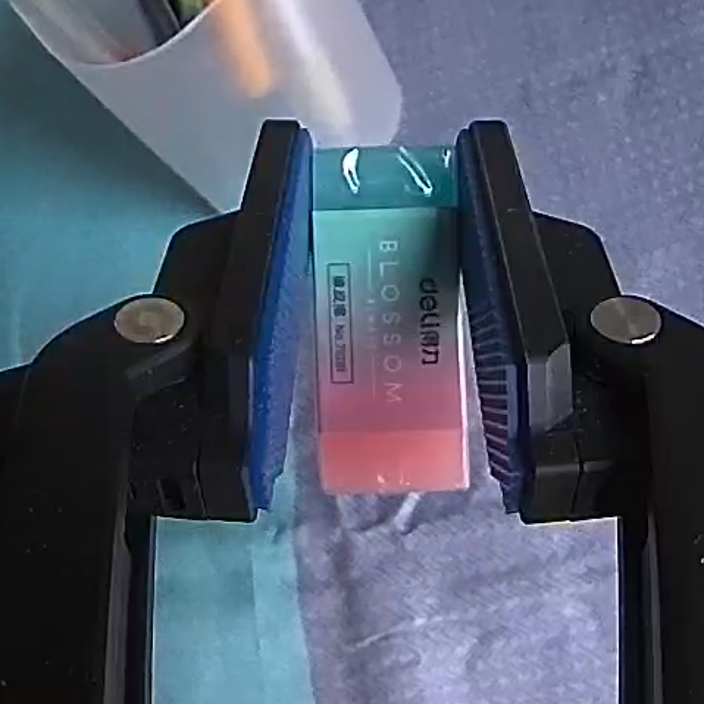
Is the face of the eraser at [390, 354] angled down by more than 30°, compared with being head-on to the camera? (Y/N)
N
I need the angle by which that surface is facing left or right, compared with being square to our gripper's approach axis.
Left by 1°
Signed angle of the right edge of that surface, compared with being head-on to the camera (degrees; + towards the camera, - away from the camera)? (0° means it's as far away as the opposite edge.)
0
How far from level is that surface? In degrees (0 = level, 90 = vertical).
32°
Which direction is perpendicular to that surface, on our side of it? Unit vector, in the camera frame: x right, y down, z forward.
[-0.04, 0.24, -0.97]
